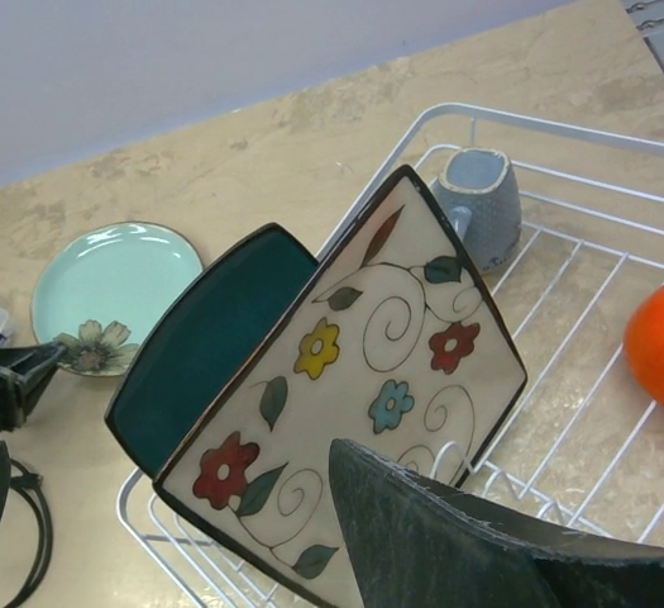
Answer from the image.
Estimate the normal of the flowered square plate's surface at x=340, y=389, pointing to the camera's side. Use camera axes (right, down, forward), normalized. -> x=0.69, y=0.23, z=-0.69
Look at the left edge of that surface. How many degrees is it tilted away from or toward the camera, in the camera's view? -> 47° toward
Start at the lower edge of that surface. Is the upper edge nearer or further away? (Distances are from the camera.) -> nearer
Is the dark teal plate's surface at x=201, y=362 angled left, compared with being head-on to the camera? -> no
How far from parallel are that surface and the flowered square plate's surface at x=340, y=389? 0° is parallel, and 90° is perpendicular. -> 2°
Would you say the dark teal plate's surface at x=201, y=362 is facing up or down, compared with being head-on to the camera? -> down
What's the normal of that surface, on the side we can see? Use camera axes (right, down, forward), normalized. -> x=0.69, y=0.20, z=-0.70
